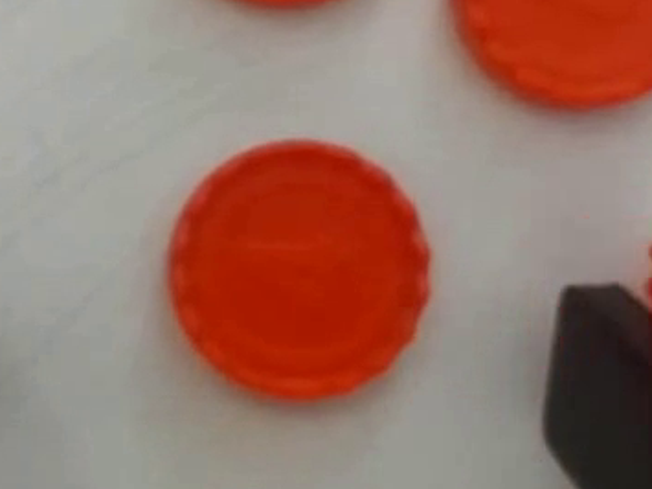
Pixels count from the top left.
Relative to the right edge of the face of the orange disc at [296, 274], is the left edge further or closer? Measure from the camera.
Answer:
closer
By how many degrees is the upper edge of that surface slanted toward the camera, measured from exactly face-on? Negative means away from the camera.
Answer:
2
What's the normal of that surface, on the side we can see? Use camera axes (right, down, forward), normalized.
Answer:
x=0.22, y=0.01, z=-0.98
